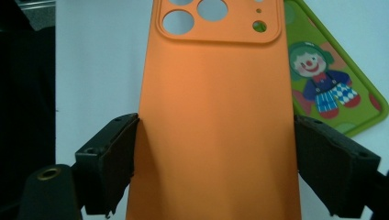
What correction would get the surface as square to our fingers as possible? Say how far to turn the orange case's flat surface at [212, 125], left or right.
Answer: turn it 1 degree right
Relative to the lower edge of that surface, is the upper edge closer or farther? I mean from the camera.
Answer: farther
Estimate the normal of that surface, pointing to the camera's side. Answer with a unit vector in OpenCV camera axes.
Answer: (-0.01, -0.23, -0.97)
